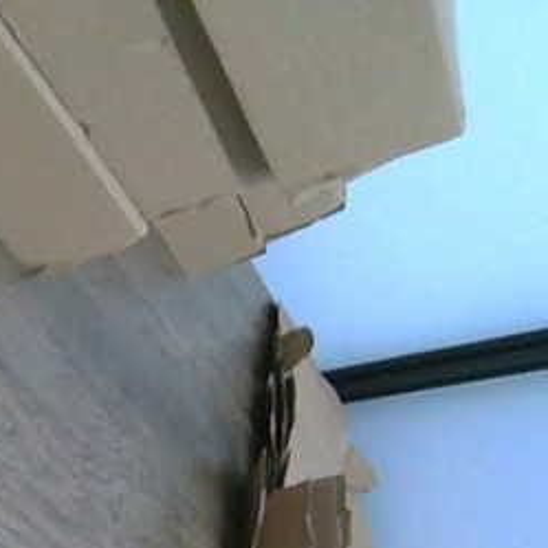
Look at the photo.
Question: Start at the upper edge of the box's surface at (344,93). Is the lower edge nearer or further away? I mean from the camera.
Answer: further away

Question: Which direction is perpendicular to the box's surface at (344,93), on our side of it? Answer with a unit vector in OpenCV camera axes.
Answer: [-0.01, 0.78, -0.63]

